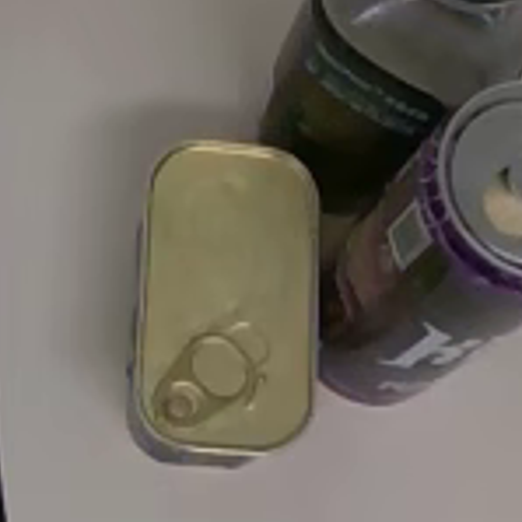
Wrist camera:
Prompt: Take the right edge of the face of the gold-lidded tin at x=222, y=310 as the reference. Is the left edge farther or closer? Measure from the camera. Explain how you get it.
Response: Normal (right, down, forward): (0.18, -0.27, -0.95)
Result: Closer.

